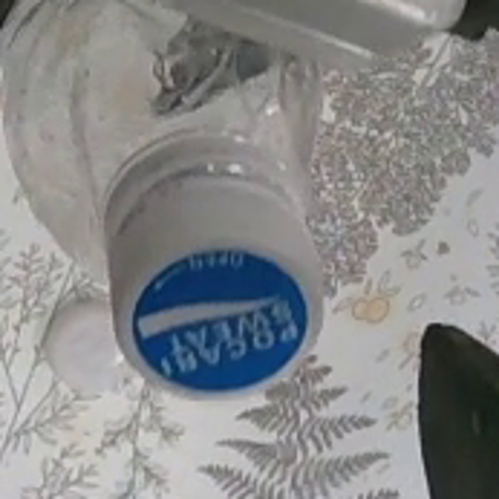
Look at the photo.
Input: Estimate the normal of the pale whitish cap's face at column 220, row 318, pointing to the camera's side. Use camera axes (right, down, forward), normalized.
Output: x=0.08, y=0.49, z=-0.87
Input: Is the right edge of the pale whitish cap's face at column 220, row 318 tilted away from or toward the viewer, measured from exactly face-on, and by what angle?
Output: 4 degrees away from the viewer
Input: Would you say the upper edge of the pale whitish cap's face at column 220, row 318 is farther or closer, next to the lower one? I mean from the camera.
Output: Closer
